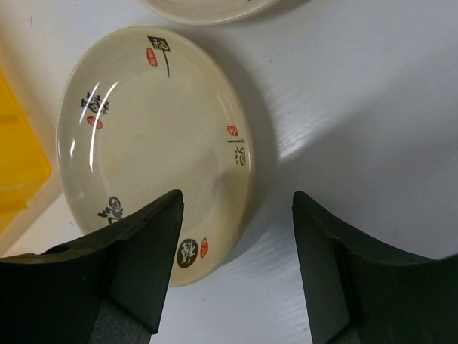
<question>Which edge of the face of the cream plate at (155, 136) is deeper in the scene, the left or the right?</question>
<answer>left</answer>
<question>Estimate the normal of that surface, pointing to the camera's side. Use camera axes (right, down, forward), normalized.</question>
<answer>(-0.49, 0.16, -0.86)</answer>
